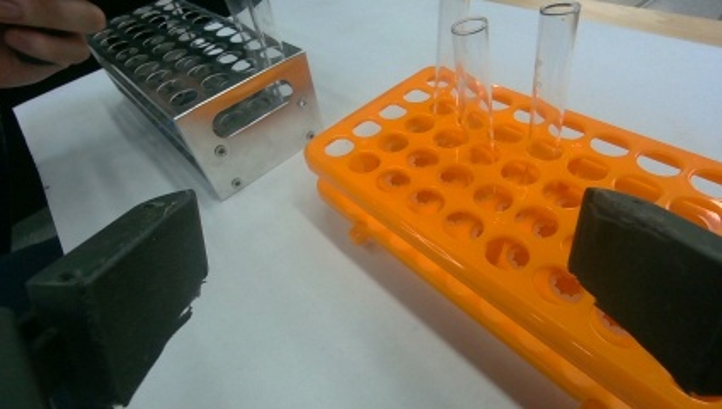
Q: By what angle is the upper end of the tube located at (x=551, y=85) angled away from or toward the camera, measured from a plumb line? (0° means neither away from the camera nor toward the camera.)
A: toward the camera by 3 degrees
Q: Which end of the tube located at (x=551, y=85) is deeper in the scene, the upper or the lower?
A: the lower end
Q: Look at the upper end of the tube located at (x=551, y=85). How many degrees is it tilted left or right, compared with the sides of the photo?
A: right by 7 degrees
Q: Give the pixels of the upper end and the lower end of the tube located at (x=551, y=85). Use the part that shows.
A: (x=561, y=2) and (x=542, y=159)
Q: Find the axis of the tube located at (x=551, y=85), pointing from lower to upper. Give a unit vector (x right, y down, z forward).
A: (-0.26, -0.65, -0.72)
